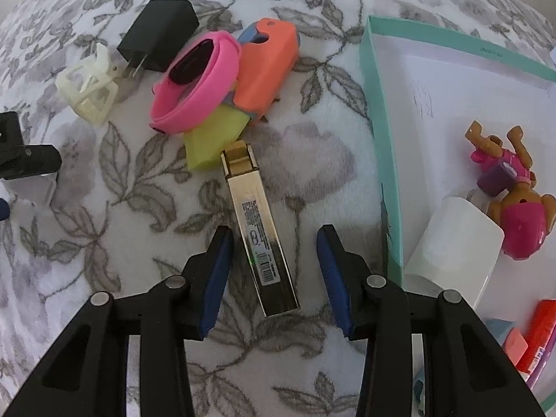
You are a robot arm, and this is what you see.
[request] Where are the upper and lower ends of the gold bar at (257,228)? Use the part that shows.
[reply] (233,142) and (283,313)
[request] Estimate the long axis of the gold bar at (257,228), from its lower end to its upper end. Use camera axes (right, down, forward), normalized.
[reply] x=-0.29, y=-0.94, z=0.19
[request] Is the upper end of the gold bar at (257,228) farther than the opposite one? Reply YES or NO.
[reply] YES
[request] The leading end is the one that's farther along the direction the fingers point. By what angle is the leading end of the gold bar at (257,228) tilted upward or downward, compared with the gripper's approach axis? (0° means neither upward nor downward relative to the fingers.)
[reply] 54 deg up
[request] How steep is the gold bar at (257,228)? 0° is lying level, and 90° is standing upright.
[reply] 0 deg
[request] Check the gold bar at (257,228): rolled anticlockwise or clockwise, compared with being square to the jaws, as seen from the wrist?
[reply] anticlockwise
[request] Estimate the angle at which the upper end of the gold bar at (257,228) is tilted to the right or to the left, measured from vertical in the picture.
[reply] 16 deg left
